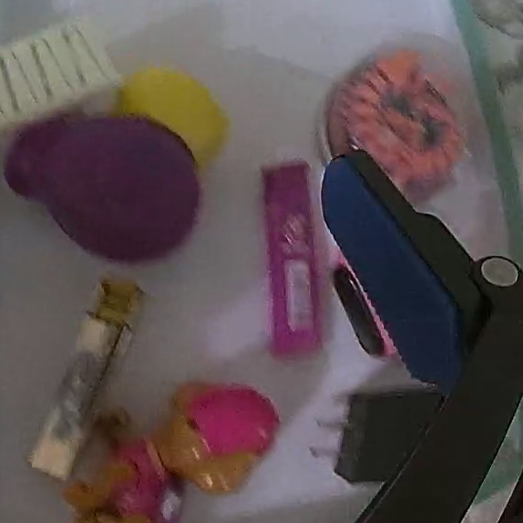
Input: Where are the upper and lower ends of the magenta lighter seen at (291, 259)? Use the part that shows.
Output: (282, 162) and (296, 355)
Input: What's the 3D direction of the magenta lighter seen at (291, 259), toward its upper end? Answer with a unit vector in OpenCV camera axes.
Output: (-0.09, -0.99, 0.07)
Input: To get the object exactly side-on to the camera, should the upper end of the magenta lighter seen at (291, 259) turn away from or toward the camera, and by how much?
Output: turn it 4 deg toward the camera
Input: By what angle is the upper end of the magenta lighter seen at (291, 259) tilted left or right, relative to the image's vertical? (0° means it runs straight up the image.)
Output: 4 deg left
